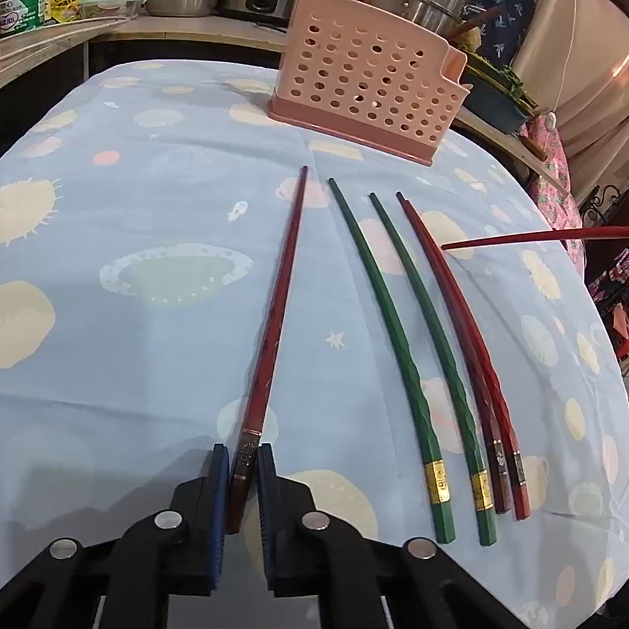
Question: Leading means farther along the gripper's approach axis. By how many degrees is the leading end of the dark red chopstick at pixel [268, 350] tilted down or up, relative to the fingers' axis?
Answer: 46 degrees up.

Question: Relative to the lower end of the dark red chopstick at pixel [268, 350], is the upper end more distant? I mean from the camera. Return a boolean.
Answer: True

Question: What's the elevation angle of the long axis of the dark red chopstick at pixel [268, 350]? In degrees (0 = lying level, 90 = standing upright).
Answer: 0 degrees.

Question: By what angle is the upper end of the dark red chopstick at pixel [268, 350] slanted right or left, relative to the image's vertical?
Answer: 12 degrees right.

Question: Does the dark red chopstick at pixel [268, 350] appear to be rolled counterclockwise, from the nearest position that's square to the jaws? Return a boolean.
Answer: False

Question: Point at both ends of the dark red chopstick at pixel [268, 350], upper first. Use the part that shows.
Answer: [304, 166] and [228, 533]

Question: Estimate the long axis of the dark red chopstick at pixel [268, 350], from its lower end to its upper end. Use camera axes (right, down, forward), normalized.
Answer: x=0.10, y=-0.78, z=0.62

